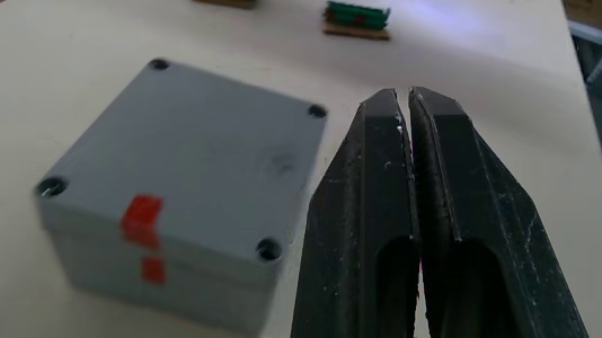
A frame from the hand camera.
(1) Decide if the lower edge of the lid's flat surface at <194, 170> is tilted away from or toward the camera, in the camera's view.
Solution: Toward
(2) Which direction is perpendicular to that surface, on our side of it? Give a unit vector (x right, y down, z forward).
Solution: [0.16, -0.62, -0.77]
